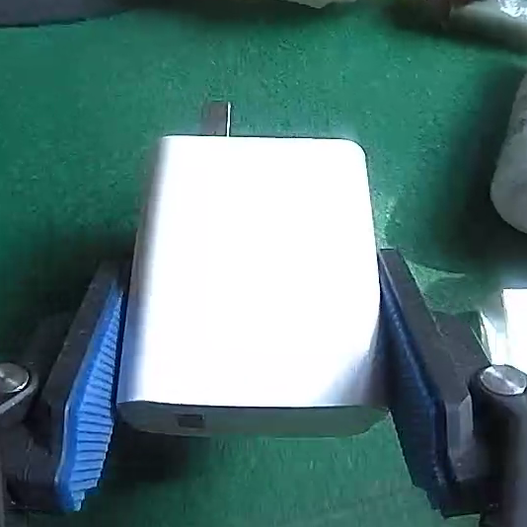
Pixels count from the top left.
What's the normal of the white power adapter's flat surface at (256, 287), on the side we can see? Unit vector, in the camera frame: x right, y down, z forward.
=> [0.04, -0.47, -0.88]
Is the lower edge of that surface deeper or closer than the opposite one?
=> Closer.
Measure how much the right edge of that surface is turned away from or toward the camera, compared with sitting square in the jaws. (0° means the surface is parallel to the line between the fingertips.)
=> 0°.
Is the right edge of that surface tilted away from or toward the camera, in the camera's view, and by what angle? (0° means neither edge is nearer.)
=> Away by 2°.
